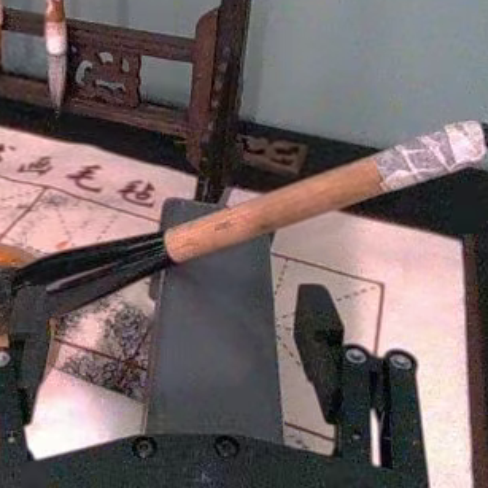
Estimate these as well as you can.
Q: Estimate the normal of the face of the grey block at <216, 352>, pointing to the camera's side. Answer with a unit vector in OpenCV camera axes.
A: [0.13, -0.71, -0.70]
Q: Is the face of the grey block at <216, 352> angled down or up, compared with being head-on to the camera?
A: Up.
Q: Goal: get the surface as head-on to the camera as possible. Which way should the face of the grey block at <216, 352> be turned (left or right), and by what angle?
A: Turn it 8 degrees left.
